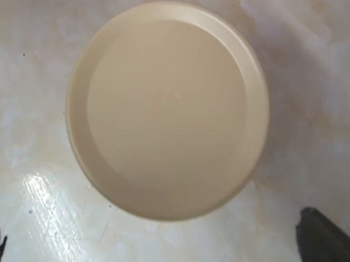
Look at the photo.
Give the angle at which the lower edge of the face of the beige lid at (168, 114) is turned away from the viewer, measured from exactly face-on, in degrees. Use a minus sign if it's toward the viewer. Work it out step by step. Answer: Normal (right, down, forward): [-0.03, -0.04, -1.00]
Result: -5
